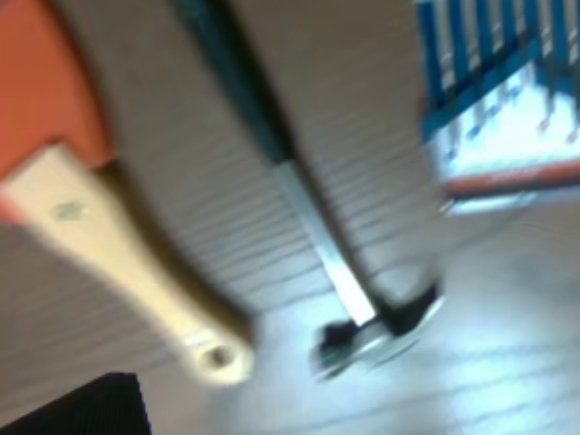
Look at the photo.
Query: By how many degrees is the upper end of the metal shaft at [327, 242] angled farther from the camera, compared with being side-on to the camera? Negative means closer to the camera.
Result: -16
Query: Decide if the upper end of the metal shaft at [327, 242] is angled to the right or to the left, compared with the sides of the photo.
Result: left
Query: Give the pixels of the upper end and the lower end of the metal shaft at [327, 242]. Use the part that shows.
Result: [285, 162] and [369, 321]
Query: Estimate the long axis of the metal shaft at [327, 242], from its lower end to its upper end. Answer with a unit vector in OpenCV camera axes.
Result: x=-0.46, y=-0.86, z=-0.21
